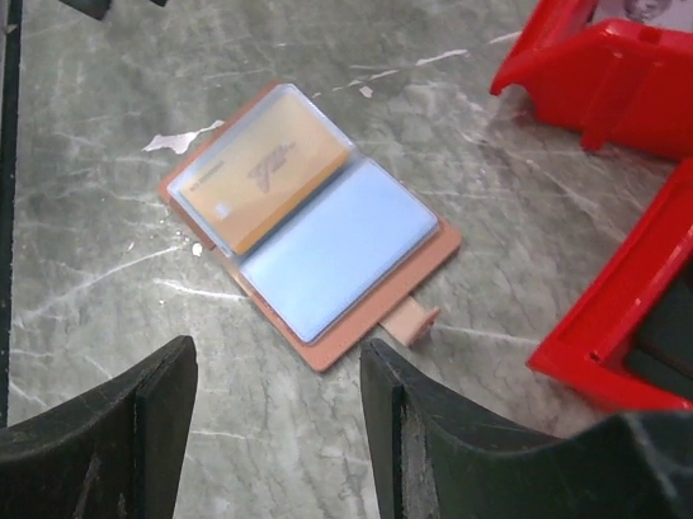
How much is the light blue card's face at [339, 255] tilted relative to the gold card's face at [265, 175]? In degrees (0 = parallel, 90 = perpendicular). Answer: 12 degrees
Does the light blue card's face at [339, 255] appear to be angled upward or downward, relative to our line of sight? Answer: Up
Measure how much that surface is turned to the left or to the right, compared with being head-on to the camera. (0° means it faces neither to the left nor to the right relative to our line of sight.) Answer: 9 degrees left
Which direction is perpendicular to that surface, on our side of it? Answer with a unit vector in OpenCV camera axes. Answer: (-0.14, -0.34, -0.93)
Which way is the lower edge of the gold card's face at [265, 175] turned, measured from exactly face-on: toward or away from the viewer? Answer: Toward
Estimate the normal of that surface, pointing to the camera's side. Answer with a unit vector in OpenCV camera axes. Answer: (0.01, -0.20, -0.98)
